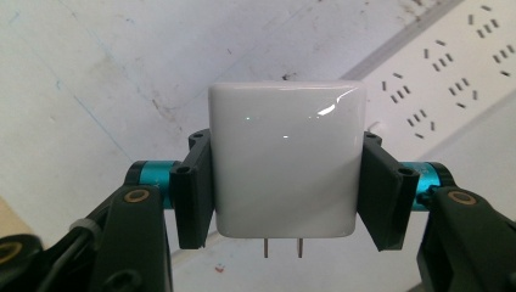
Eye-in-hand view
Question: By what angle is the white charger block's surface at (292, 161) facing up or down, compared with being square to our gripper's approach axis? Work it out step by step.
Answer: Normal (right, down, forward): x=-0.02, y=0.23, z=-0.97
Fingers: x=0.00, y=-0.30, z=0.95
Result: 4° up

